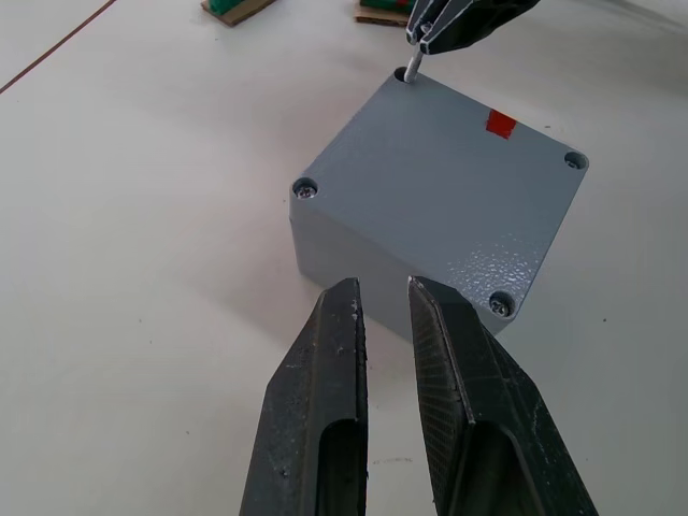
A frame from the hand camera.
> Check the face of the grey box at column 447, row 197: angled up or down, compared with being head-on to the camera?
Up
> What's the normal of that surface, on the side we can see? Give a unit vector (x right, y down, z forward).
[0.04, -0.46, -0.89]
